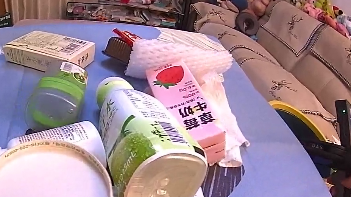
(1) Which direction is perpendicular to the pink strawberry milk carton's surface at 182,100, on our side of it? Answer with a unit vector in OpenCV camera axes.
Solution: [-0.19, -0.70, -0.69]
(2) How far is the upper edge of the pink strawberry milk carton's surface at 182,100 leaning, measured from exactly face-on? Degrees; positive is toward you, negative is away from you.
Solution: -45
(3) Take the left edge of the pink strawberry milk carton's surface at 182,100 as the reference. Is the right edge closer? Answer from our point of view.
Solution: Yes.
